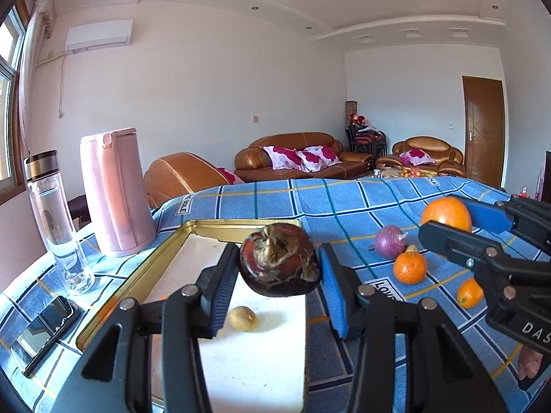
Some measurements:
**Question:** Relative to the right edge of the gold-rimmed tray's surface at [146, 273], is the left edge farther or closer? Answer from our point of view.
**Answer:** closer

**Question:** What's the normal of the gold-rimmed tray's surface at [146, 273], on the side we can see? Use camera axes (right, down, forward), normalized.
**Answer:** [1.00, -0.01, -0.10]

